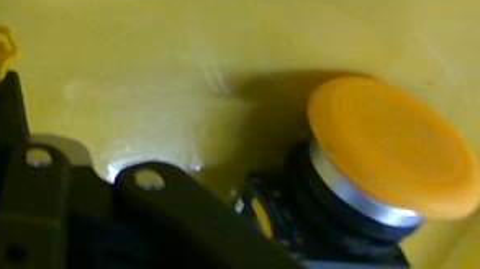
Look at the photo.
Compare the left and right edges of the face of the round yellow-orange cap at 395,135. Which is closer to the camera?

left

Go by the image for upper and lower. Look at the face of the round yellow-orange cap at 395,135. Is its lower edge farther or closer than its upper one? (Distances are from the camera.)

closer

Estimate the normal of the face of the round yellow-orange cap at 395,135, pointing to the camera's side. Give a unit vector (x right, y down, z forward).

(0.36, -0.52, -0.78)

